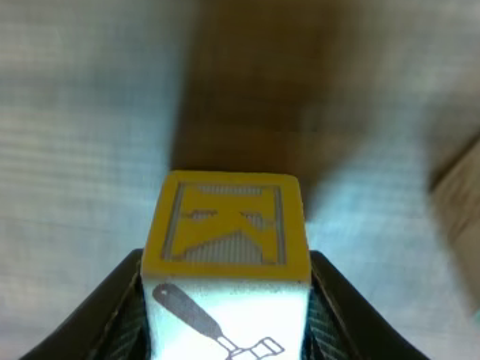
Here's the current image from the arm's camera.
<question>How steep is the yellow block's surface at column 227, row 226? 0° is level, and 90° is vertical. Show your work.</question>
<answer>Normal (right, down, forward): (0.02, -0.73, -0.68)
Up: (-0.10, 0.60, -0.79)
Result: 84 degrees.</answer>
